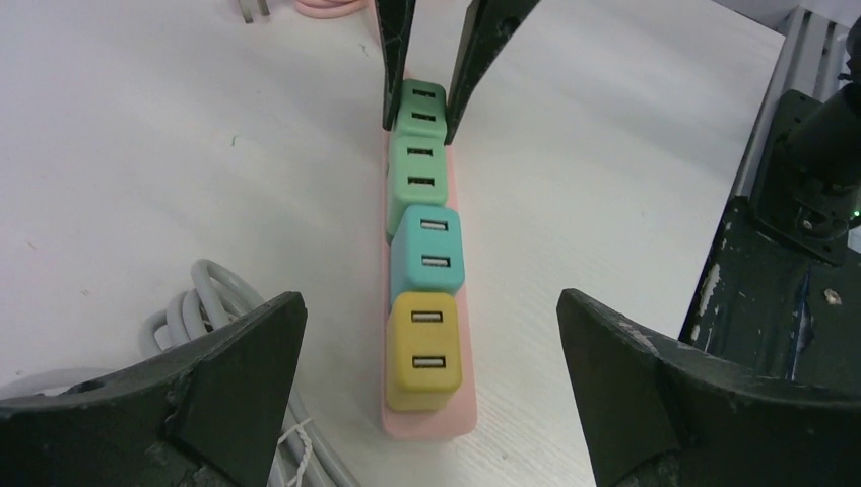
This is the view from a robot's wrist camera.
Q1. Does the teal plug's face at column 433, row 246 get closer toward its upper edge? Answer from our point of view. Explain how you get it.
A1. Normal (right, down, forward): (0.20, -0.48, -0.85)
Result: no

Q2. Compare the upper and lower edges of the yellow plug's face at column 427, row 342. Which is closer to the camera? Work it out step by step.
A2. Normal (right, down, forward): (0.16, -0.47, -0.87)
Result: lower

